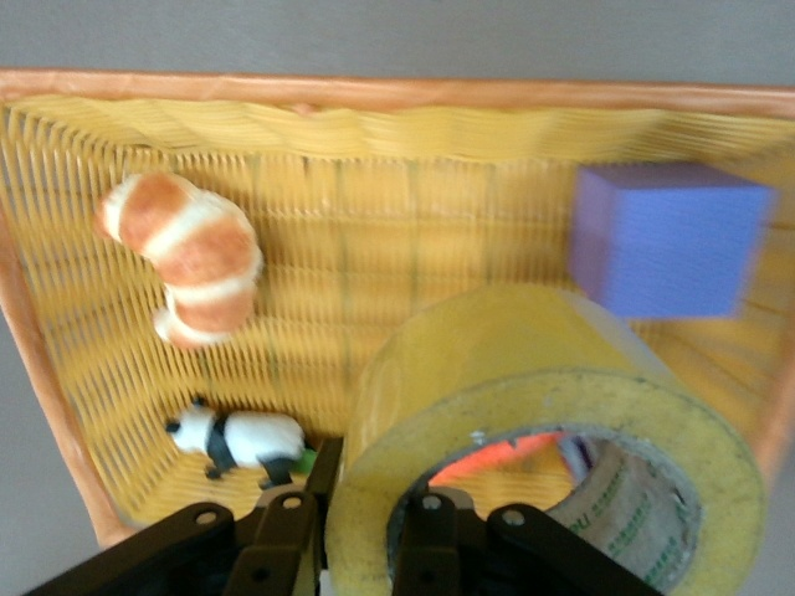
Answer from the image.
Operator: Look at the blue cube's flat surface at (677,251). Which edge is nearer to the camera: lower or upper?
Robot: upper
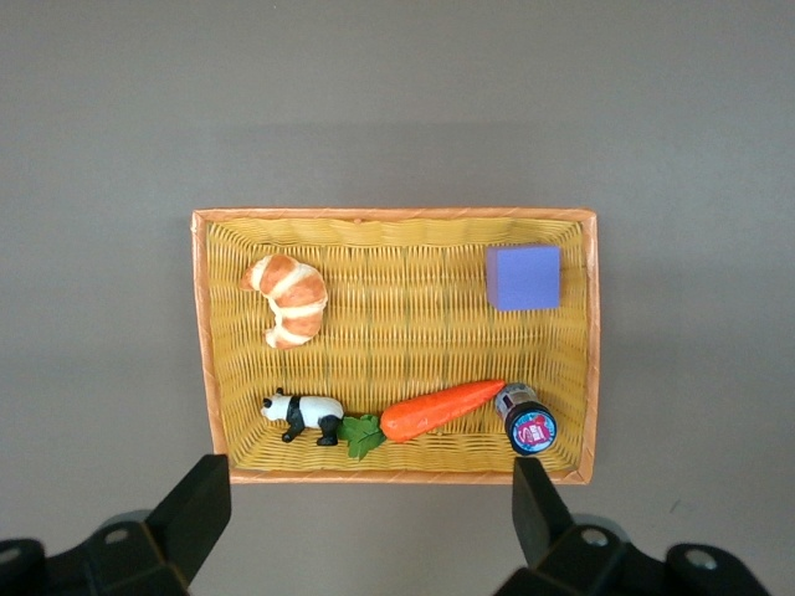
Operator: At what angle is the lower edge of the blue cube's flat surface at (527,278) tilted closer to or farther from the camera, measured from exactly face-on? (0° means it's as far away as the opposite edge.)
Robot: 5 degrees farther
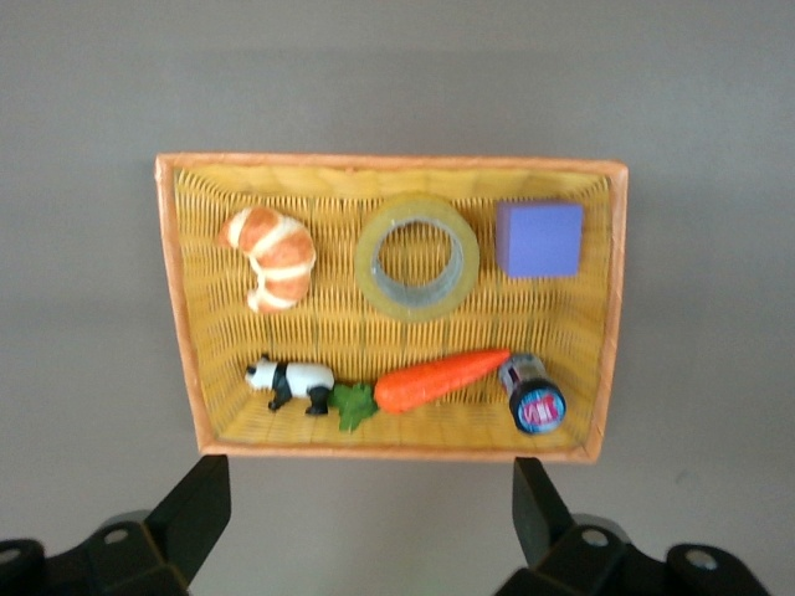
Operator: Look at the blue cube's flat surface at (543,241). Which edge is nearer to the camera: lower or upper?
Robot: upper
